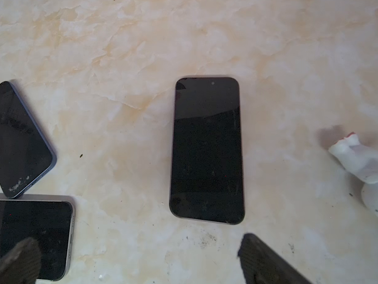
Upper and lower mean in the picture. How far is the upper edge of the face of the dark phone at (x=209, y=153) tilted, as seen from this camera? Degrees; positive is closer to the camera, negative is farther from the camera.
-13
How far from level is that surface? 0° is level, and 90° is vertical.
1 degree
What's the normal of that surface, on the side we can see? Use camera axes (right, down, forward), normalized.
(0.03, -0.27, -0.96)
